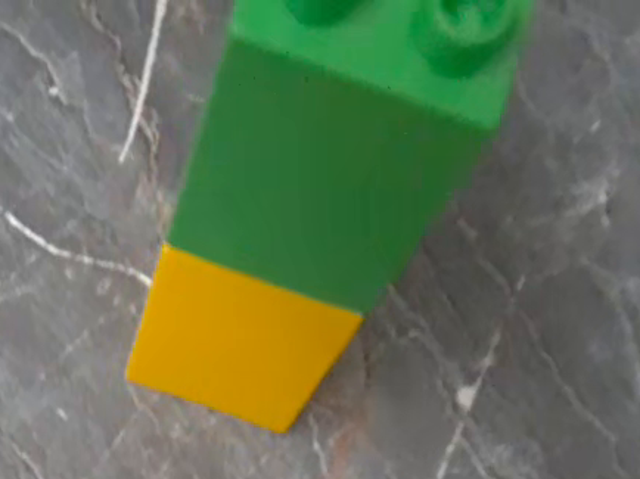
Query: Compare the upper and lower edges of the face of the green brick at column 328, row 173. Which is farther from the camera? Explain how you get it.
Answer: Normal (right, down, forward): [-0.21, 0.83, -0.52]
Result: The lower edge.
